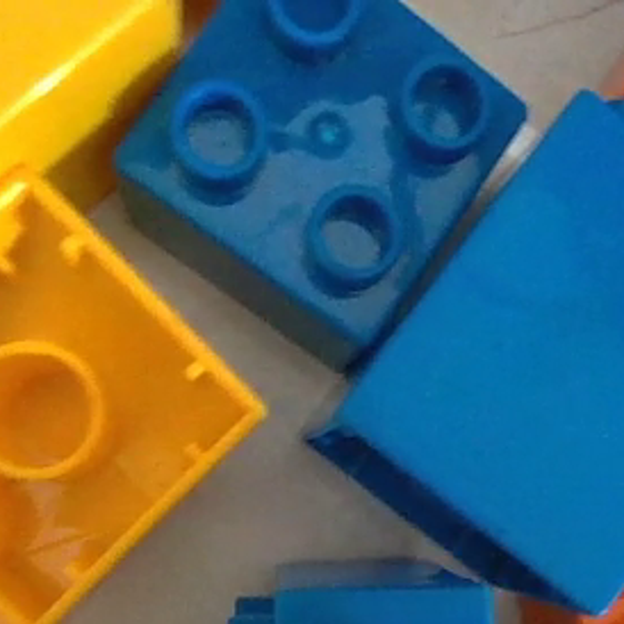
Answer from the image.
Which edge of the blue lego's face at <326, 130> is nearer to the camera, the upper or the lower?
Lower.

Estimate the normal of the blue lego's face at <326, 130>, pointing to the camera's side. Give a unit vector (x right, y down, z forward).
[0.09, -0.16, -0.98]

